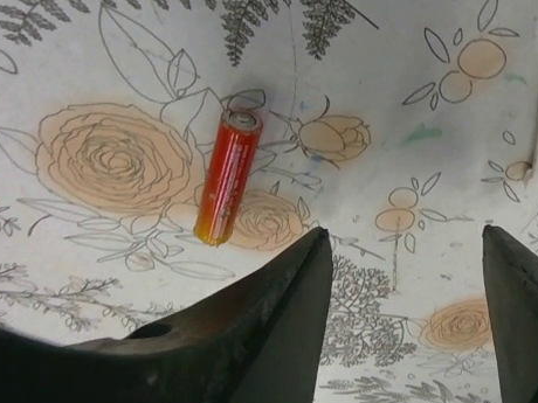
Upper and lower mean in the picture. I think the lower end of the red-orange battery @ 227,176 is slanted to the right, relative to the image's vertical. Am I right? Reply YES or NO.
NO
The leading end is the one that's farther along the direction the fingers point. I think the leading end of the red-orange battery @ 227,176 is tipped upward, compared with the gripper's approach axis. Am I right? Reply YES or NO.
YES
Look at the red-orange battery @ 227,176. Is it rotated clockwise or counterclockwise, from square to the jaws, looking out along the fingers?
clockwise
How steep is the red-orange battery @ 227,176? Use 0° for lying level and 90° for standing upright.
5°
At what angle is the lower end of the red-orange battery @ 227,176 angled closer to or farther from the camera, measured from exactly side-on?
farther from the camera by 39°
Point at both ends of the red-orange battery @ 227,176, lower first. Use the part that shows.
210,244 and 244,109
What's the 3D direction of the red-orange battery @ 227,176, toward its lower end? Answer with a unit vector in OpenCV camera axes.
[-0.22, 0.74, 0.64]
